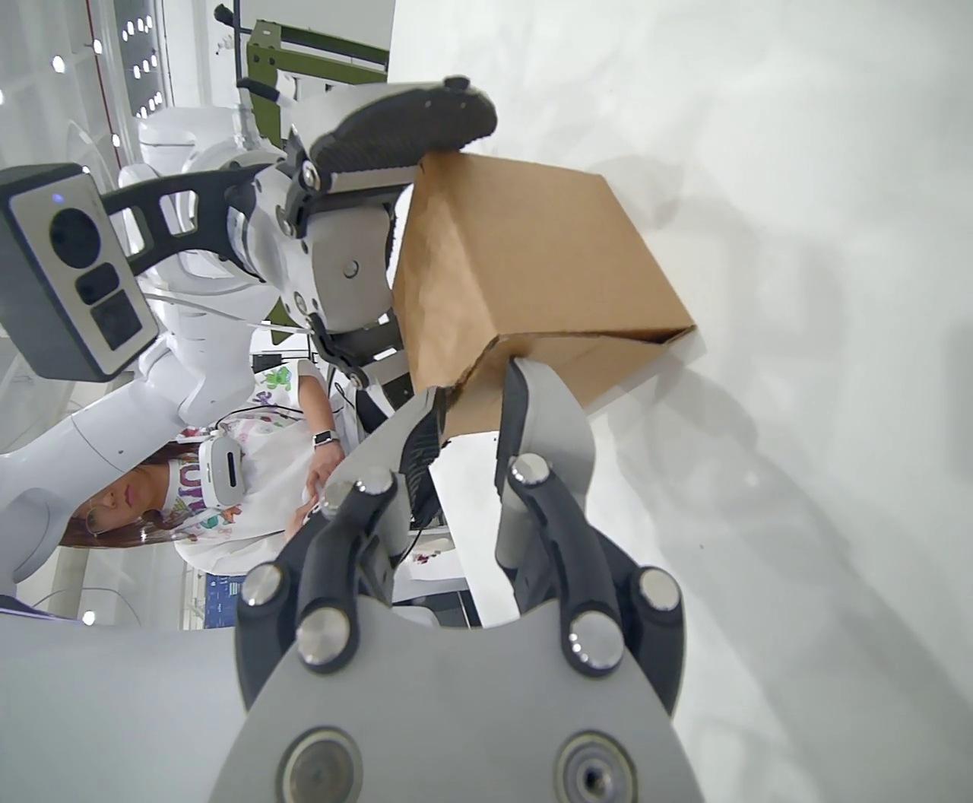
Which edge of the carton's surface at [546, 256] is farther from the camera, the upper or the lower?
the upper edge
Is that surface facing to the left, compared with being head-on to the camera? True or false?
false
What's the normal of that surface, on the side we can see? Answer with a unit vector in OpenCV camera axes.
x=0.31, y=-0.37, z=-0.88
